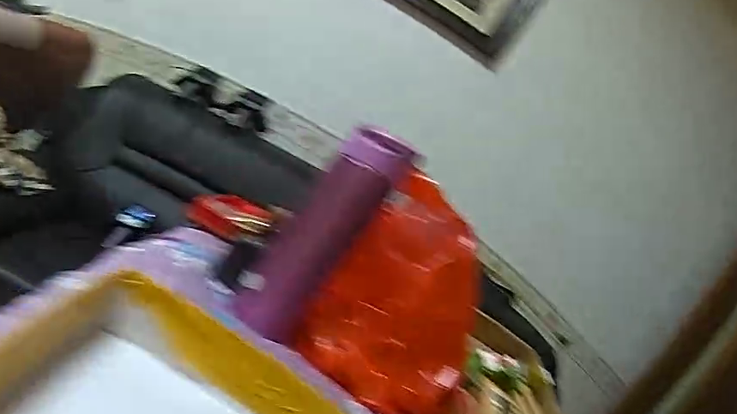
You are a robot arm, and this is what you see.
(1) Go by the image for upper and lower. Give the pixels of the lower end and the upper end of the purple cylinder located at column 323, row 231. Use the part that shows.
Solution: column 257, row 333 and column 389, row 132
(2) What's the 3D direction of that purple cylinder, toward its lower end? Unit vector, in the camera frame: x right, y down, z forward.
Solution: [-0.55, 0.83, -0.10]
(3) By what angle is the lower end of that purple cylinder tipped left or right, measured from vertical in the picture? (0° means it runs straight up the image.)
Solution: 33° left
